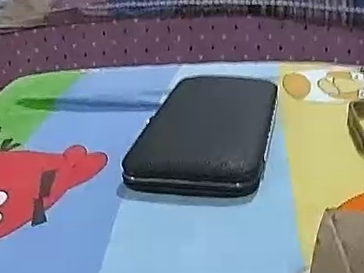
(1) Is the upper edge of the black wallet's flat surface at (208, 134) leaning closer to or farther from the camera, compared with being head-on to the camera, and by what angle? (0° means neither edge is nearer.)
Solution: 63° farther
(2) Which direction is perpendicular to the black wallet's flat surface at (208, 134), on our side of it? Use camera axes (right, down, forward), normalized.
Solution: x=-0.05, y=-0.89, z=-0.46
